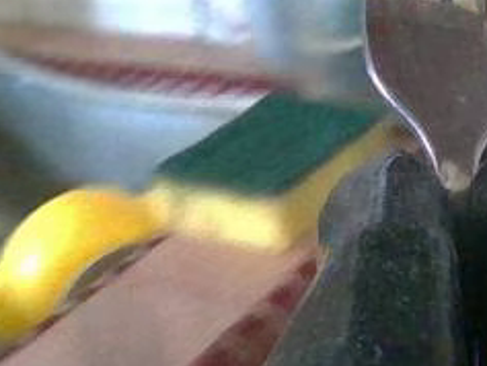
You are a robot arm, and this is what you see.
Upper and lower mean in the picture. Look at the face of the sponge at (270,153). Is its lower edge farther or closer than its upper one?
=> Closer
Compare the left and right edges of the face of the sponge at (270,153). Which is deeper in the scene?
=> The left edge
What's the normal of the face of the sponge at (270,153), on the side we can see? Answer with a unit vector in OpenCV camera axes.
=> x=-0.17, y=-0.86, z=-0.49
